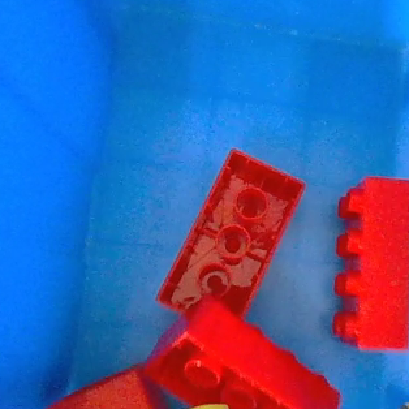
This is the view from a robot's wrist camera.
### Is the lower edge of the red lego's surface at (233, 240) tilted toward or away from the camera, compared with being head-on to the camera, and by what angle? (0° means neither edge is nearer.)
toward the camera by 8 degrees

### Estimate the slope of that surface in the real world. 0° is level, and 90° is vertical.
0 degrees

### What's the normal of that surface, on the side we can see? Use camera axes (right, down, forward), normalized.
[-0.02, -0.20, -0.98]

